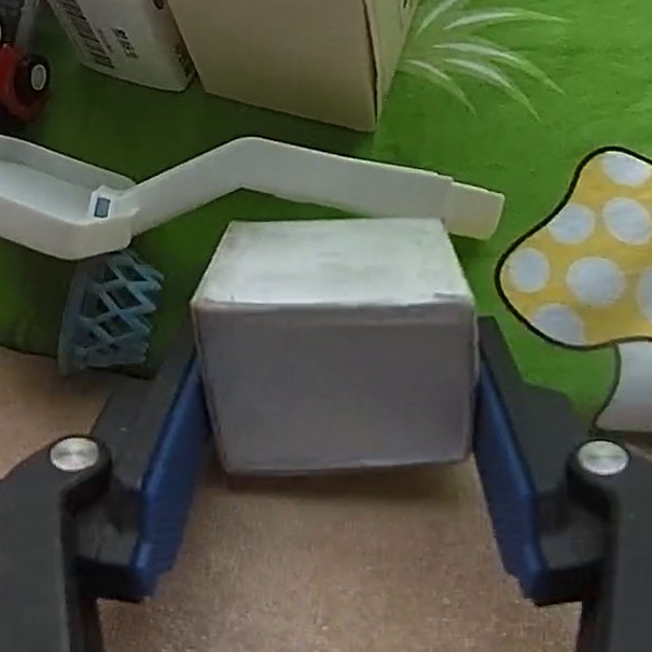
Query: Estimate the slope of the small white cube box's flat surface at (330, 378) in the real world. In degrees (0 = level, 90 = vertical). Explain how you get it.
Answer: Normal (right, down, forward): x=-0.04, y=0.41, z=-0.91
Up: x=-0.10, y=-0.28, z=-0.95
Result: 41°
